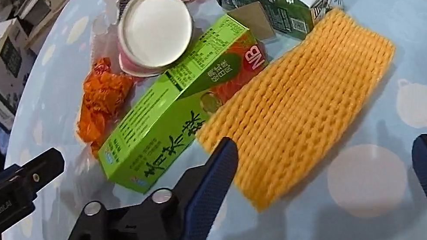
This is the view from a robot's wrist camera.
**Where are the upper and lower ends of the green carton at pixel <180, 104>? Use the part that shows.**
<254, 26> and <115, 187>

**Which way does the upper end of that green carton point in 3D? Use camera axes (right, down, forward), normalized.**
[0.67, -0.74, -0.07]

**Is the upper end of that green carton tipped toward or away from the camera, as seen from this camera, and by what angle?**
Toward by 8°.

